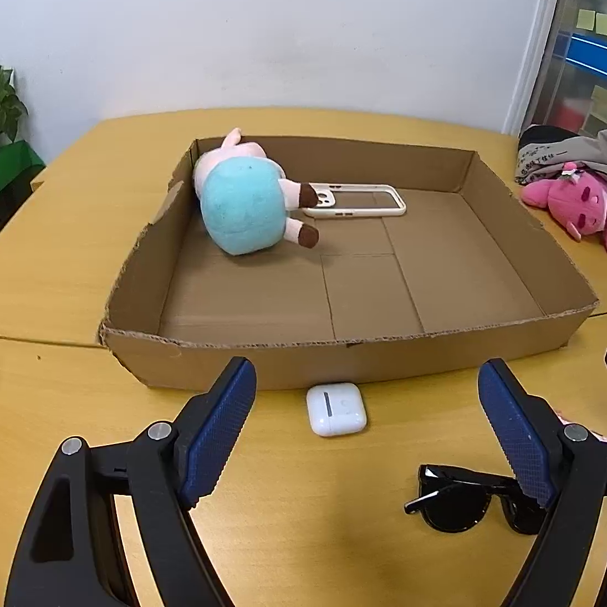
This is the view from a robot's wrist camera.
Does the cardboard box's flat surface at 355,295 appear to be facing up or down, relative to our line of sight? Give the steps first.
Normal (right, down, forward): x=0.04, y=-0.67, z=-0.75
Result: Up
